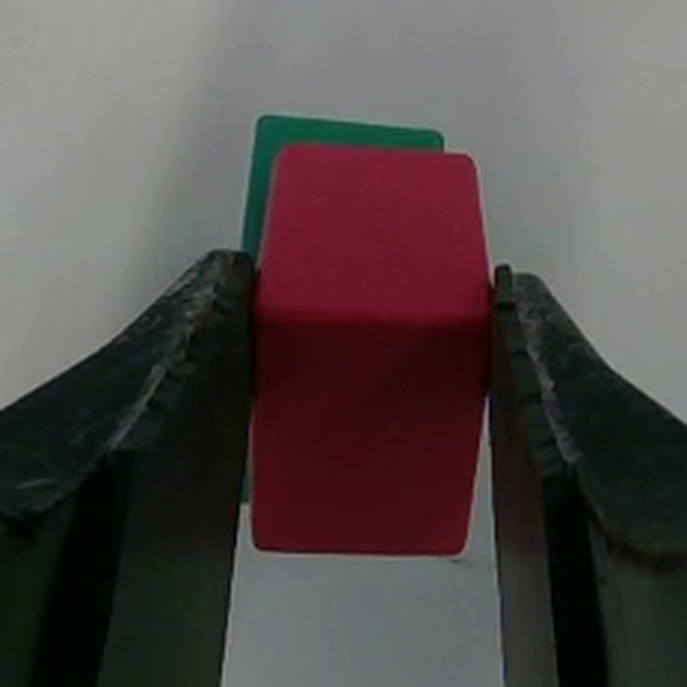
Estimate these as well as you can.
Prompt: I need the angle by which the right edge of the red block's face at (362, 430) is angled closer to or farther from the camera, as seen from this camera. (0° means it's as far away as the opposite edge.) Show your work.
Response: Normal (right, down, forward): [-0.01, 0.59, -0.81]
Result: 1 deg farther

